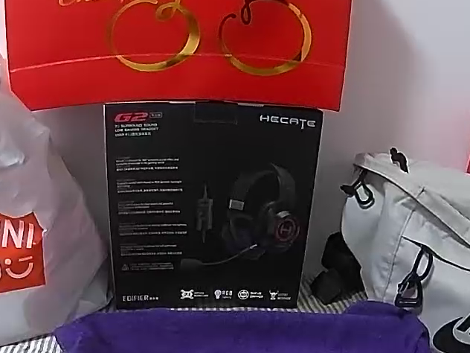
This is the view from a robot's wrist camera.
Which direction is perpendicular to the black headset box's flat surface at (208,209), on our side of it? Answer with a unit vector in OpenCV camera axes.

x=0.13, y=0.24, z=-0.96

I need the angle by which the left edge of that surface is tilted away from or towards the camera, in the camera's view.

towards by 5°

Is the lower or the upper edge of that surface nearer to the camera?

upper

